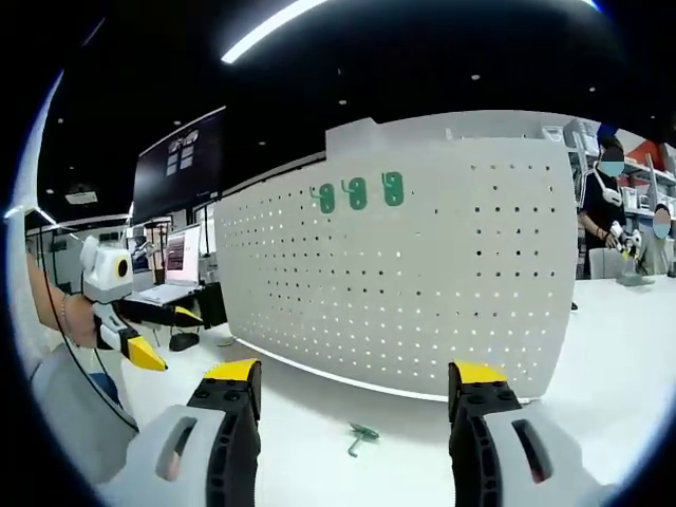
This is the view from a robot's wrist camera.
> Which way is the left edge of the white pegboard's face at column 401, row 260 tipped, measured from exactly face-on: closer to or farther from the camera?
farther
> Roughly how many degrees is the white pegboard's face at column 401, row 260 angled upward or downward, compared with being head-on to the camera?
down by 9 deg
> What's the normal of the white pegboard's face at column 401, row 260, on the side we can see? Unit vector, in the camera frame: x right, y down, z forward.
(-0.52, 0.12, -0.84)
